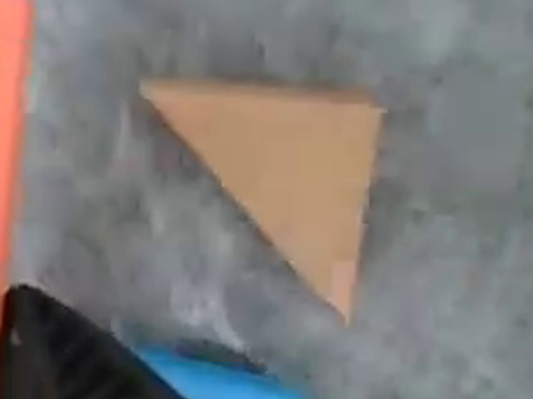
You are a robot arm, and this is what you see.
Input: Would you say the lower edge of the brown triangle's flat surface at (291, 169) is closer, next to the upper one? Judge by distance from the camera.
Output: no
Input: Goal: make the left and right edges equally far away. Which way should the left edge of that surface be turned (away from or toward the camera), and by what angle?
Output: turn it away from the camera by 9 degrees
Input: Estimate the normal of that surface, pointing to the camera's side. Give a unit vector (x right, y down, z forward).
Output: x=0.13, y=0.33, z=-0.93
